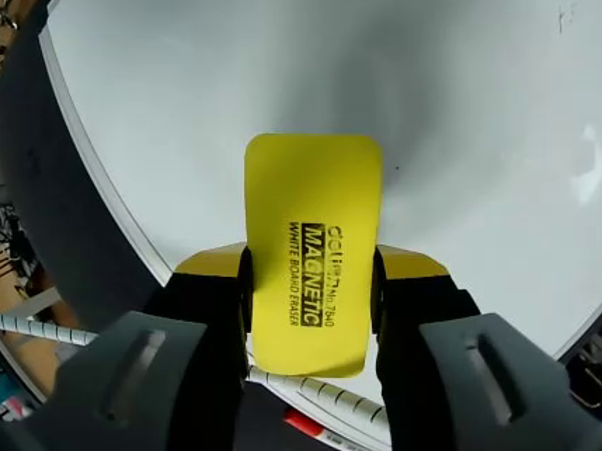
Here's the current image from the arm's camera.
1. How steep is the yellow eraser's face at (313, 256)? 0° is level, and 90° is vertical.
3 degrees.
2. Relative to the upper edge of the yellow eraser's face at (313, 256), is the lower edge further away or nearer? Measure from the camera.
Further away.
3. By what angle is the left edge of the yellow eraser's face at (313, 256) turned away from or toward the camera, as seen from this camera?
Away by 2 degrees.
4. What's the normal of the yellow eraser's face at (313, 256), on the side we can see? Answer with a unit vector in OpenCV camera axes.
(-0.07, 0.26, -0.96)
